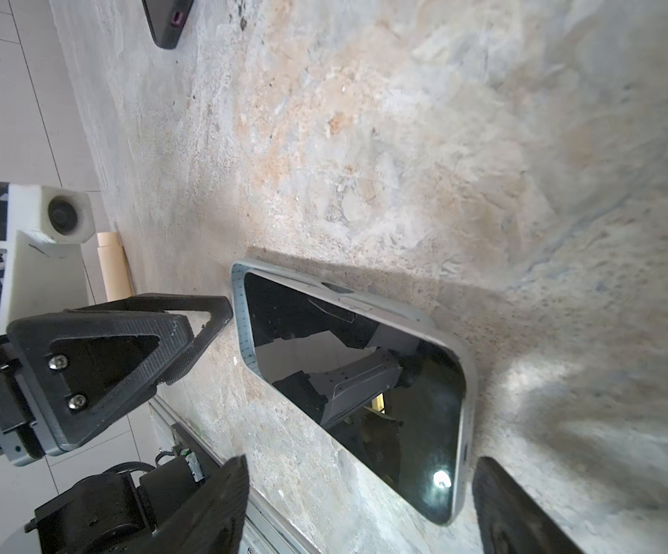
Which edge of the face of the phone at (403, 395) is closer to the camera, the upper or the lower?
upper
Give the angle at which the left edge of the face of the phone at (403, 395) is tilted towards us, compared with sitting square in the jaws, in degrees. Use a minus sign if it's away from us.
-47
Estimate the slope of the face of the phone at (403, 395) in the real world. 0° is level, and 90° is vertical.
3°
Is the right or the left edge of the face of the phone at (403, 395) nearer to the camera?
right
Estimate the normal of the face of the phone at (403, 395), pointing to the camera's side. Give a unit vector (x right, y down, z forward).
[-0.76, 0.16, -0.63]
